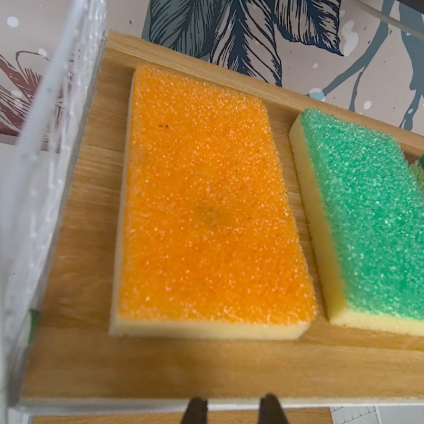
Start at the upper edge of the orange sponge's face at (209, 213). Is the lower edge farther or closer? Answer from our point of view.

closer

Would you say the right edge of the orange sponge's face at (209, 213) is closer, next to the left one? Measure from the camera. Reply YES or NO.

NO

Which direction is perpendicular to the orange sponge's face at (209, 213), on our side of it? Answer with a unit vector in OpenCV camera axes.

(0.33, -0.57, -0.76)

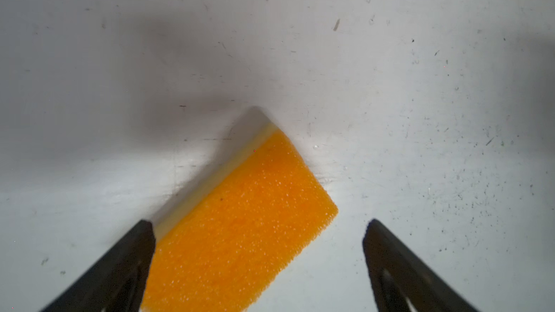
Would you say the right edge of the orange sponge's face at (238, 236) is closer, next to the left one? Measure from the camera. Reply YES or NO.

NO

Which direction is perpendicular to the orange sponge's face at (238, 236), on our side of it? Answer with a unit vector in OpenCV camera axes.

(0.34, 0.35, -0.87)

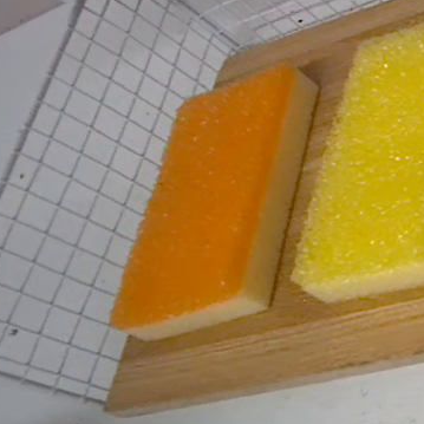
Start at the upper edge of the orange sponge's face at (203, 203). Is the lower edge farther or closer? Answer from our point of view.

closer

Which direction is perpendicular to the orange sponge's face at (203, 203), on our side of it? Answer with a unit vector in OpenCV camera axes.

(-0.73, -0.46, -0.51)

